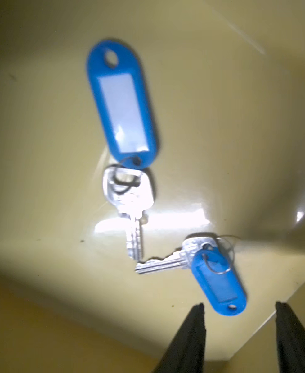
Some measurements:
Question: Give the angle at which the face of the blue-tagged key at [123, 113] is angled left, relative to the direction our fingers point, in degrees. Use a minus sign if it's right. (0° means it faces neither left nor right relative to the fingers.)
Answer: -2

